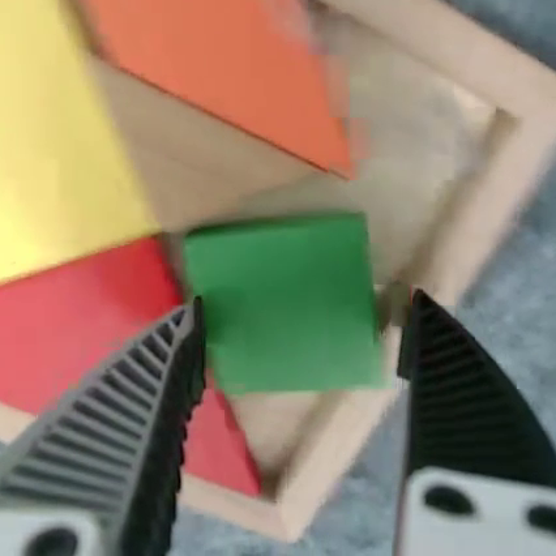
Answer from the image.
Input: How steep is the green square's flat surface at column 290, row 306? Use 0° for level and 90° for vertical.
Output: 3°
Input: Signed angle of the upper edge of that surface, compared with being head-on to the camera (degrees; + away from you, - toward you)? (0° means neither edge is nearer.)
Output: -27
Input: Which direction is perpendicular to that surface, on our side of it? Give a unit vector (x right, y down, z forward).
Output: (0.00, 0.41, -0.91)
